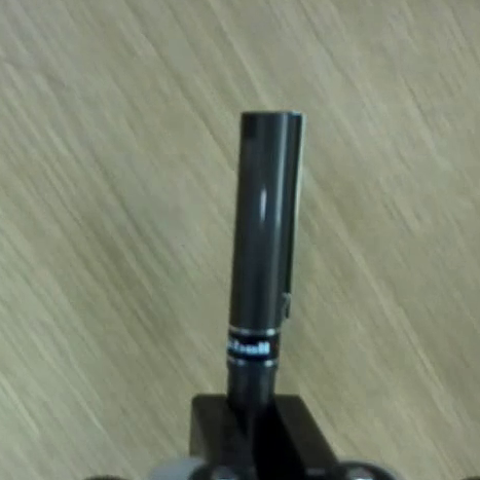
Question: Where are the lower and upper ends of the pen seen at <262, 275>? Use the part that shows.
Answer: <247, 431> and <278, 111>

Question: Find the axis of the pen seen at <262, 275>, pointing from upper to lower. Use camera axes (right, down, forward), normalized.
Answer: x=-0.07, y=0.99, z=0.12

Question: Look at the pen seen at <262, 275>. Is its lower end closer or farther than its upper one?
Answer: farther

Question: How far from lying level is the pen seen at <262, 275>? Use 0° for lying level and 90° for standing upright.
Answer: 1°

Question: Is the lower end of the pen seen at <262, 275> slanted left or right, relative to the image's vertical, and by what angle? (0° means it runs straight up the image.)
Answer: left by 6°

